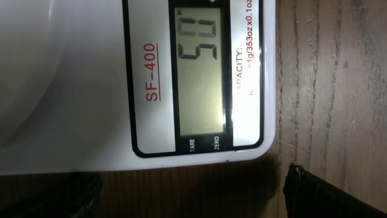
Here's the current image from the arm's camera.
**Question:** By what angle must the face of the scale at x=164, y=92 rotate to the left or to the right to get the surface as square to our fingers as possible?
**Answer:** Turn it left by 7 degrees

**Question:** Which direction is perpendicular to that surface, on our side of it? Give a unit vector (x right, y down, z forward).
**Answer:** x=0.10, y=0.08, z=-0.99

